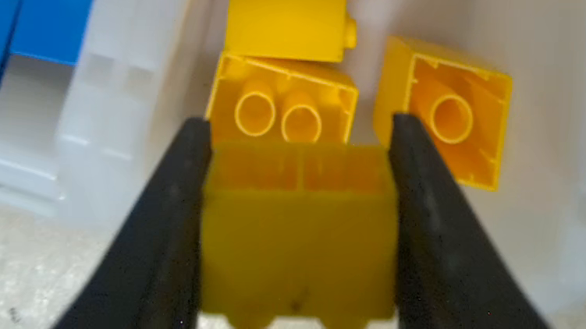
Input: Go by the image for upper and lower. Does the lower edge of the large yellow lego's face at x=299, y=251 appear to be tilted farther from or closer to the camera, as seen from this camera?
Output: farther from the camera
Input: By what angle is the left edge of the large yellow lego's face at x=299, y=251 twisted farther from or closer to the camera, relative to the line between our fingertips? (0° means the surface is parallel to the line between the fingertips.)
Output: farther from the camera by 2 degrees
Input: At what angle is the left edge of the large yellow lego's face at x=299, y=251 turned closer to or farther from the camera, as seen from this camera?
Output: farther from the camera by 1 degree
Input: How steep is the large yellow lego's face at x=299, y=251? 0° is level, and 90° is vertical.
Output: 4 degrees
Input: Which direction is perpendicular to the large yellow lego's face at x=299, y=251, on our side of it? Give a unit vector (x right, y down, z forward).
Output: [-0.03, 0.36, -0.93]
